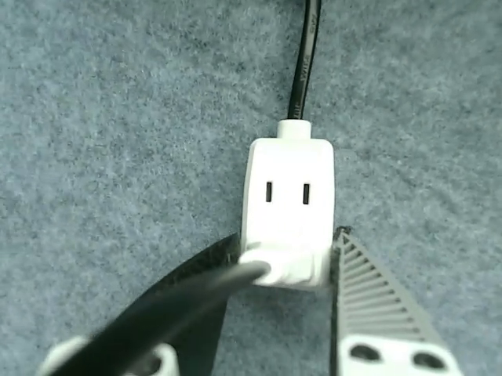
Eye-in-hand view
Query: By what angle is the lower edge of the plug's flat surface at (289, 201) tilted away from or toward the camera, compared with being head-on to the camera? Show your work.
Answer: Normal (right, down, forward): x=-0.13, y=-0.06, z=-0.99
Result: 1° toward.
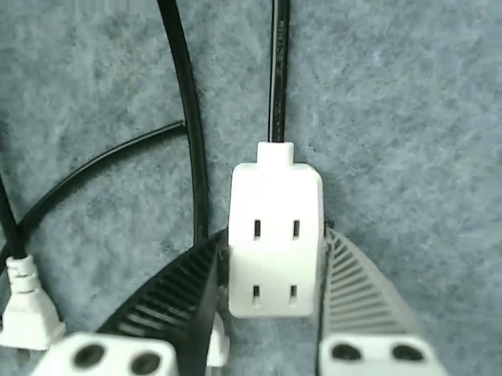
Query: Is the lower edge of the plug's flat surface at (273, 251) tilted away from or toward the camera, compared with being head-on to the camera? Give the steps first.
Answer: Normal (right, down, forward): x=-0.04, y=0.17, z=-0.98
Result: Away.
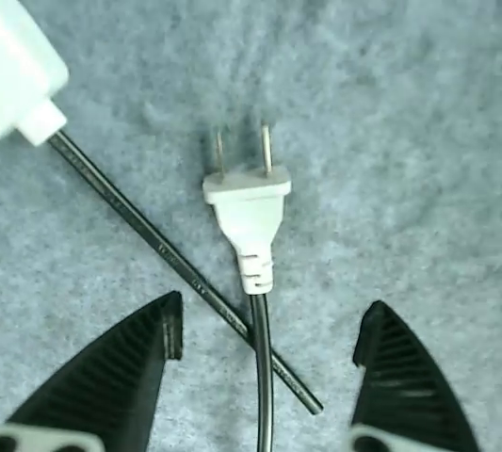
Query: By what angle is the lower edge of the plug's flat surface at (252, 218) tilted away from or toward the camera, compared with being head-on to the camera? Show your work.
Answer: Normal (right, down, forward): x=0.12, y=0.50, z=-0.86
Result: 30° away.
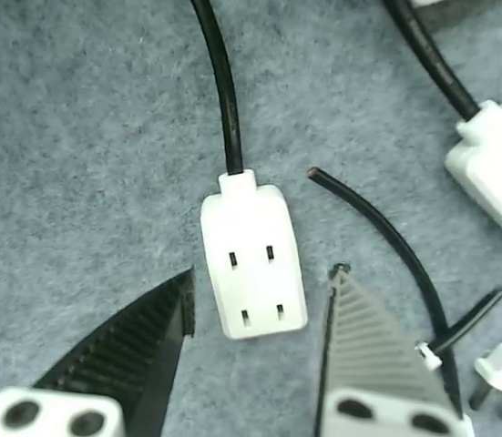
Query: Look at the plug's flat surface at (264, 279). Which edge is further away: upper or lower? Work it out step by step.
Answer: Normal (right, down, forward): x=0.07, y=0.33, z=-0.94
Result: Lower.
